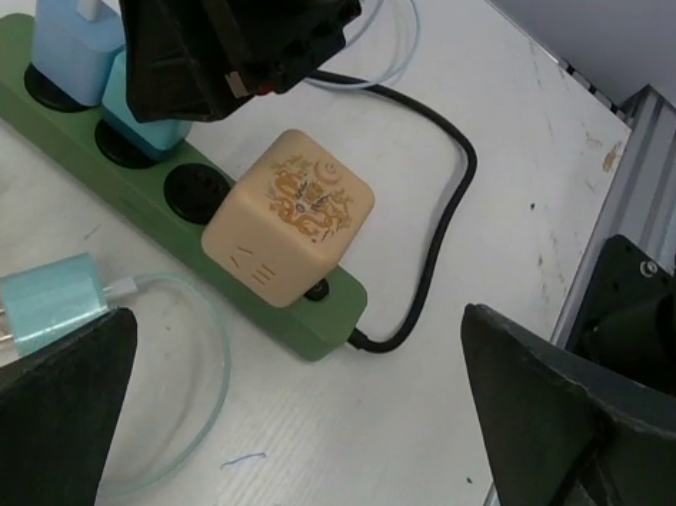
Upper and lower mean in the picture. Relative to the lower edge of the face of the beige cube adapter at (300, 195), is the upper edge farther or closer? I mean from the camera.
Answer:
farther
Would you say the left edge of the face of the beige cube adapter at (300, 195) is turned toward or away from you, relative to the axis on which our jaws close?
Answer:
toward me
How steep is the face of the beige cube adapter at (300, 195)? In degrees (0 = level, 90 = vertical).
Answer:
2 deg
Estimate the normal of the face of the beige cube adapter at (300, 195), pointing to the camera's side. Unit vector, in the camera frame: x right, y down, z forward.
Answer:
x=0.40, y=-0.36, z=-0.84
